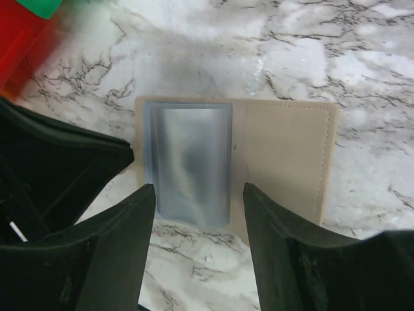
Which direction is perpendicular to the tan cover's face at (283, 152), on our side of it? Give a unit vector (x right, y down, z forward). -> (-0.57, 0.17, -0.80)
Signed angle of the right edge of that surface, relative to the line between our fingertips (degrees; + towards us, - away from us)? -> 34
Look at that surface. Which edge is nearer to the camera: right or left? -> the right edge
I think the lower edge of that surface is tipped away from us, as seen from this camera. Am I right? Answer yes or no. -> yes
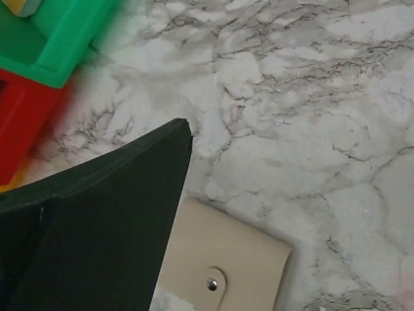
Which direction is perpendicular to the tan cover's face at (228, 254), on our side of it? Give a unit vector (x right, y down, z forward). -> (-0.60, 0.09, -0.79)
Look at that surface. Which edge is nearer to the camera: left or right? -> the right edge
